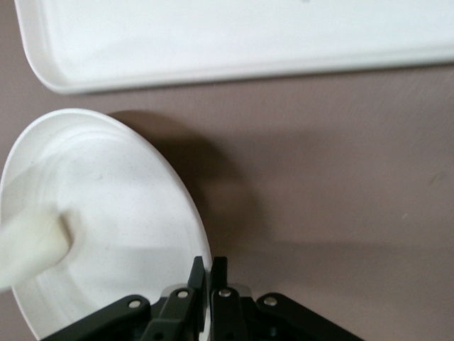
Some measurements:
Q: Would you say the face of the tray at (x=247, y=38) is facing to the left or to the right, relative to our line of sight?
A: left
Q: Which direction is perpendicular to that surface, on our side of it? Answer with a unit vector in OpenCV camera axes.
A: x=-0.35, y=0.13, z=-0.93
